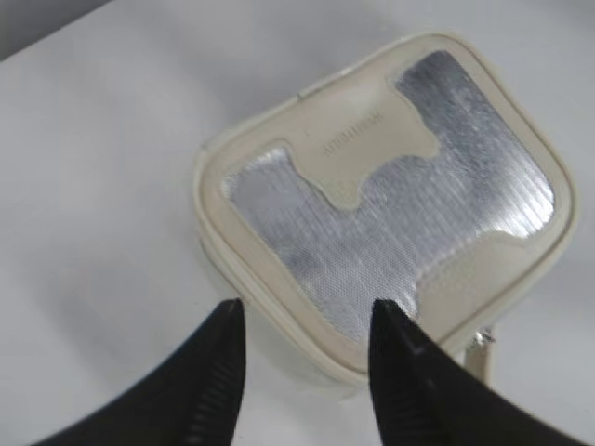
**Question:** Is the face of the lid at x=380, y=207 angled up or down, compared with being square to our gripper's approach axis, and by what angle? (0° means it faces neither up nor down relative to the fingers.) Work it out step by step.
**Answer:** Normal (right, down, forward): (0.09, -0.31, -0.95)
Fingers: (0.01, -0.39, 0.92)
Result: up by 41 degrees

